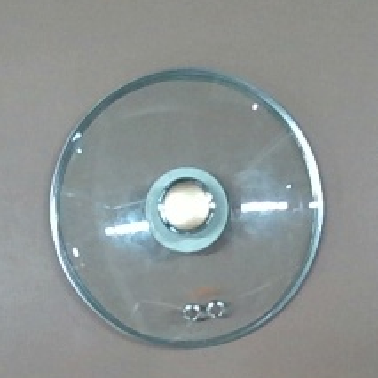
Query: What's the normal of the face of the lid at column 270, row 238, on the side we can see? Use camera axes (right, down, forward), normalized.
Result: (0.00, -0.14, -0.99)
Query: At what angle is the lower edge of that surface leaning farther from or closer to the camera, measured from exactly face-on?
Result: 4 degrees closer to the camera
